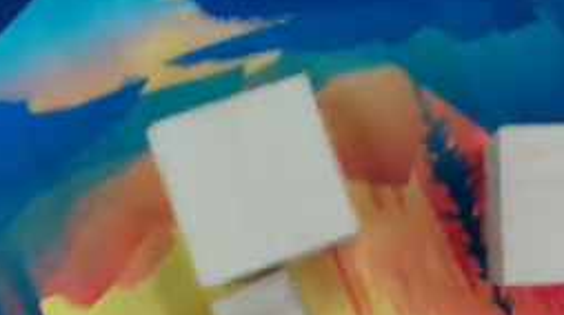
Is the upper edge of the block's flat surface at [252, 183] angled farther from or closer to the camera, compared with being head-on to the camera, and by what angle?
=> Farther by 4 deg.
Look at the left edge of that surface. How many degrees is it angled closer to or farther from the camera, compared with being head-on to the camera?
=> Farther by 6 deg.
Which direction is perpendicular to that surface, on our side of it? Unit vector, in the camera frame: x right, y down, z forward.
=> [-0.07, -0.09, -0.99]
